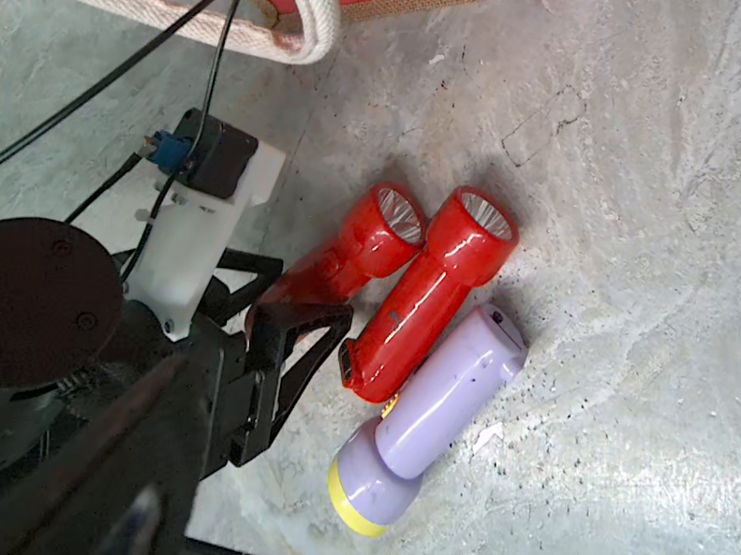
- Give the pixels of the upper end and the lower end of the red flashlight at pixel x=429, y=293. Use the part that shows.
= x=495, y=204 and x=354, y=394
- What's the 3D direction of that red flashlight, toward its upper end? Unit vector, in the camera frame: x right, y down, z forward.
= x=0.54, y=-0.68, z=-0.50
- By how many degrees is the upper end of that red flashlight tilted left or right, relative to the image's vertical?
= right by 37 deg
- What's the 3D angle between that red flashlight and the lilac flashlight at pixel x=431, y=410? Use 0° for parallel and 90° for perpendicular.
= 7 deg
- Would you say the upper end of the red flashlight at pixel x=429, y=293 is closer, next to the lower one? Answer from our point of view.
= yep
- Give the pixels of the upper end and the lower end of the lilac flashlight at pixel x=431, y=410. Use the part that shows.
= x=509, y=317 and x=341, y=518
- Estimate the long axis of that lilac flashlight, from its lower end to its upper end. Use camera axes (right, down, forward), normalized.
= x=0.61, y=-0.67, z=-0.41
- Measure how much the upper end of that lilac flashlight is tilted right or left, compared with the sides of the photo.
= right by 40 deg
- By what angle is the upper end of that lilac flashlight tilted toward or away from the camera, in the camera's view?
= toward by 28 deg
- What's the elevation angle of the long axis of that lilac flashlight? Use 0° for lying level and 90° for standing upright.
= 3 deg
